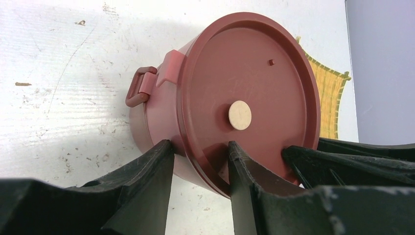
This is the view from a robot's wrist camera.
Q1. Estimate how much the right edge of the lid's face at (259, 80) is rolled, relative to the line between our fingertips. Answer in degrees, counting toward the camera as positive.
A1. -32

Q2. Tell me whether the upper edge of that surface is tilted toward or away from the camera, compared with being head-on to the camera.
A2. away

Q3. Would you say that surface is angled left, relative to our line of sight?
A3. no

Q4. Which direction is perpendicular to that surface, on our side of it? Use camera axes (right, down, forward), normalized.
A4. (0.52, -0.07, -0.85)

